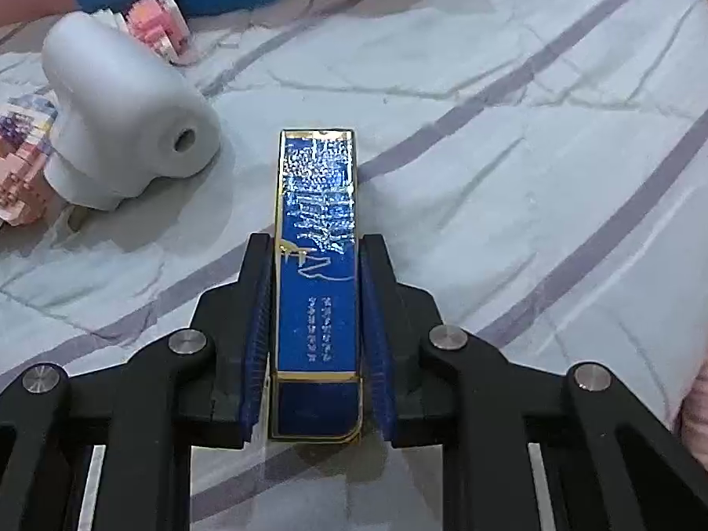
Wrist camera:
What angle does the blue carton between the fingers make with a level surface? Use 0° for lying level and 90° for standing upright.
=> 0°.
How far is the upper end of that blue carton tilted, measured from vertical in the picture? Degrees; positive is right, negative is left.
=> 1
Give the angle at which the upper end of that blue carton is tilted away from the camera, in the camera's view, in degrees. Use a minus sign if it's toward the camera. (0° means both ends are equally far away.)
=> 18
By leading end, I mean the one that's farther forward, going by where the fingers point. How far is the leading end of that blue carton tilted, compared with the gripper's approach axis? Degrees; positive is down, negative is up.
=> -40
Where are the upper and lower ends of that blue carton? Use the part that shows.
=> (319, 129) and (314, 442)
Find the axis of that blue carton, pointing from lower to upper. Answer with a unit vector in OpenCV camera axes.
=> (-0.02, -0.95, 0.32)
